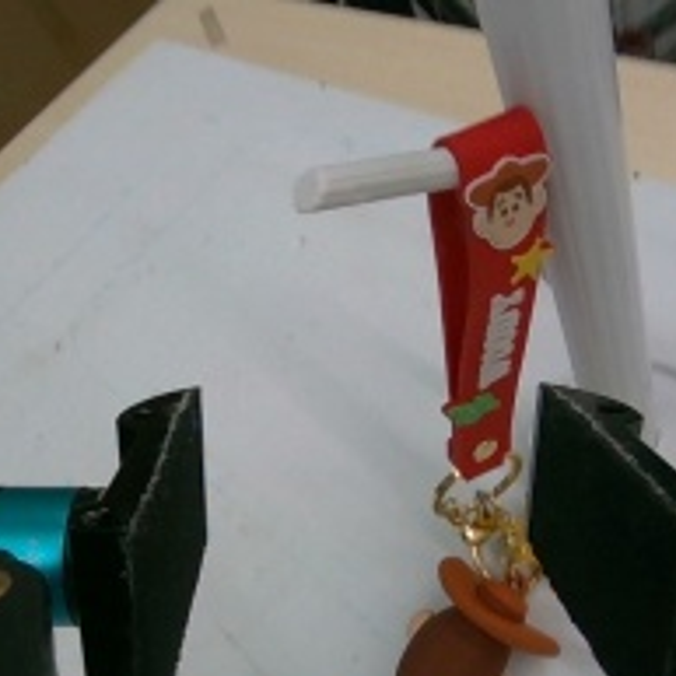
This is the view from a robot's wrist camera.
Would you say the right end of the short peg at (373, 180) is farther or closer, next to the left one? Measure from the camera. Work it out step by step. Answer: Ends: right (455, 165); left (294, 194)
Axis, left to right (right, down, forward): (0.79, -0.24, 0.56)
Result: farther
